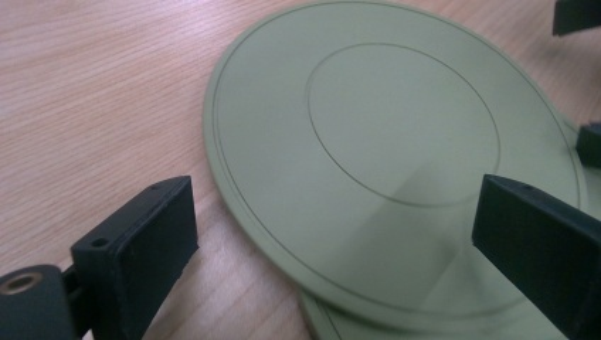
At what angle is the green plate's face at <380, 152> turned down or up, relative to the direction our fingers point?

up by 45 deg

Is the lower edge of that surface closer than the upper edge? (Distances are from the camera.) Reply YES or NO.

YES

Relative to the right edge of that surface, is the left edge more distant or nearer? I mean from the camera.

nearer

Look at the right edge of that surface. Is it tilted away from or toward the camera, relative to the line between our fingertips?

away

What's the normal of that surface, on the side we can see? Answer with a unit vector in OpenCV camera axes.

[0.14, -0.45, -0.88]

